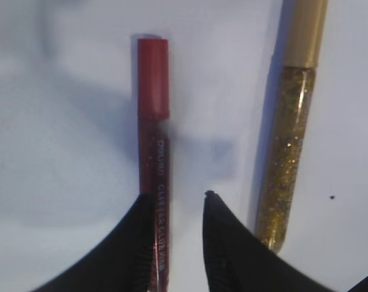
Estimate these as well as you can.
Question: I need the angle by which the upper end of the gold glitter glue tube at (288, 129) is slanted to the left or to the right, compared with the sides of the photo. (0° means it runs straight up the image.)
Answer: 10 deg right

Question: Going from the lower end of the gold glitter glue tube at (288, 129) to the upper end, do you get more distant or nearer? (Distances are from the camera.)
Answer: nearer

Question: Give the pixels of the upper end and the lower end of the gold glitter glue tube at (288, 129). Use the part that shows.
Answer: (310, 0) and (268, 250)

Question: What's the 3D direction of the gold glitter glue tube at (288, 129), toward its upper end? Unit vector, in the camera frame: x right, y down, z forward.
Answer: [0.07, -0.95, -0.30]

